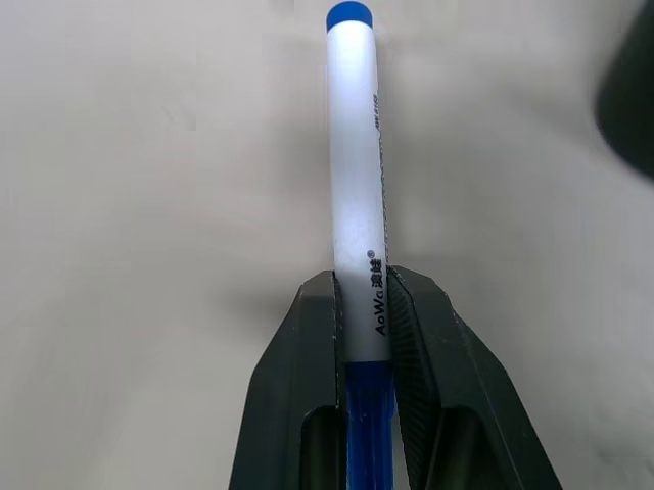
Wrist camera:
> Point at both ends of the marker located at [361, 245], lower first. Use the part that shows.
[375, 489] and [346, 2]
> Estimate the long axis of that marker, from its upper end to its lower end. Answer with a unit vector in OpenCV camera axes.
[0.04, 0.97, -0.26]
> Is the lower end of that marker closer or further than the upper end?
Closer.
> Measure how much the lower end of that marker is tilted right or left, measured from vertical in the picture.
3 deg right.
